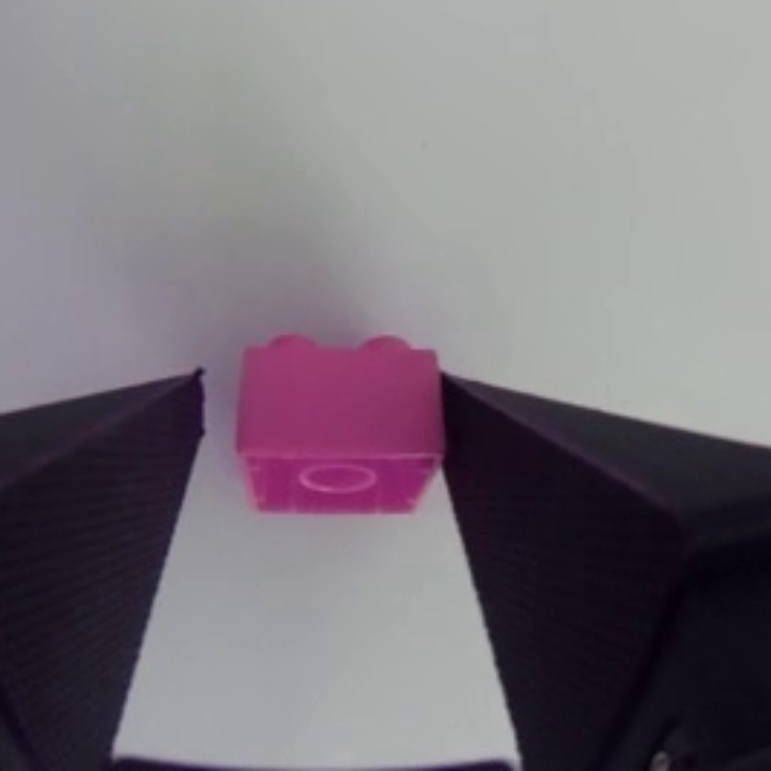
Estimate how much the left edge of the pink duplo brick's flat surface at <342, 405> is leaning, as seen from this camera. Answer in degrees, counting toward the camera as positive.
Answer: 1
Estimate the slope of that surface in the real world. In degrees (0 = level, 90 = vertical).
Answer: 21 deg
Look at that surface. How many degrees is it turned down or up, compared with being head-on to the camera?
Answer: 14 deg up
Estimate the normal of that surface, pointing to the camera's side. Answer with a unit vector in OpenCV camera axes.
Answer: (0.07, -0.27, -0.96)
